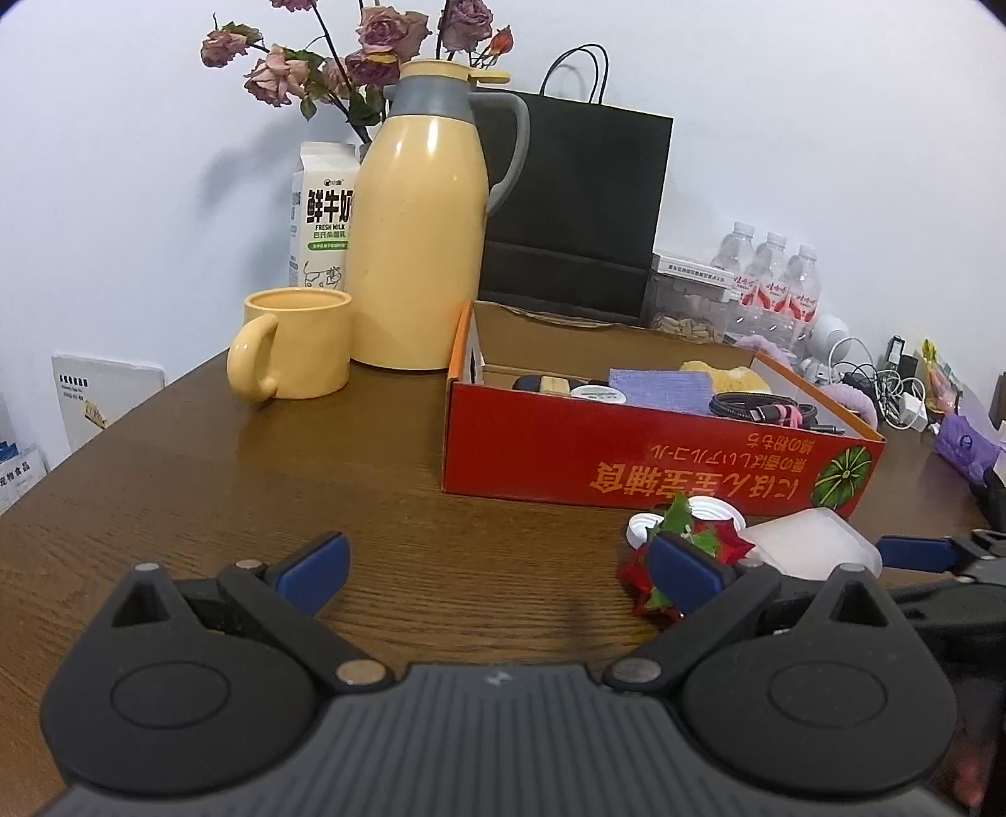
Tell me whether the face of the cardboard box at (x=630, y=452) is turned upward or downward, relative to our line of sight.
down
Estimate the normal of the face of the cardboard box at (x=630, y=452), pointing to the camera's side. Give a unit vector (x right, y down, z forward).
x=0.02, y=0.45, z=-0.89
